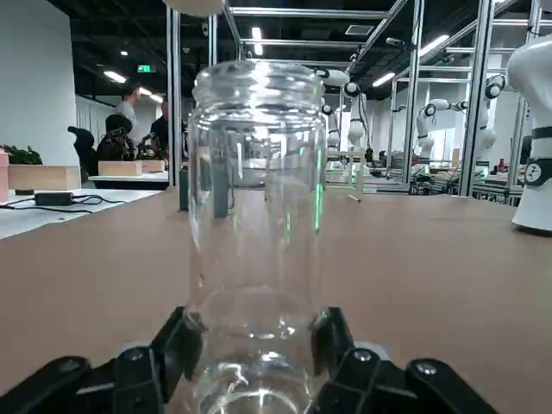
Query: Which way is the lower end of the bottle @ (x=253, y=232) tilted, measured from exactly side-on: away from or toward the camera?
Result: away from the camera
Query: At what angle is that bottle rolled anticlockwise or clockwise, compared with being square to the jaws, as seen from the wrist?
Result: clockwise by 3°
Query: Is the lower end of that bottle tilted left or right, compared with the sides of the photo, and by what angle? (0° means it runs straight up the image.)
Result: left by 2°
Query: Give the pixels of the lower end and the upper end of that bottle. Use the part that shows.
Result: (x=247, y=413) and (x=259, y=61)
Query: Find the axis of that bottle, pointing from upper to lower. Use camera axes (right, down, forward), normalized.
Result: x=-0.04, y=0.99, z=0.14
